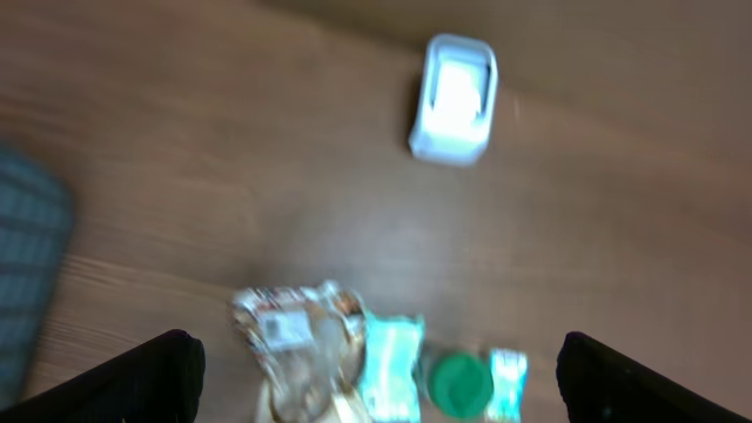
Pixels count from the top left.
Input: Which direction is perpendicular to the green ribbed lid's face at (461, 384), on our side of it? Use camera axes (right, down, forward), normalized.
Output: x=0.09, y=-0.26, z=-0.96
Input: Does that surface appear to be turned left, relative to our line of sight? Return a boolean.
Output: False
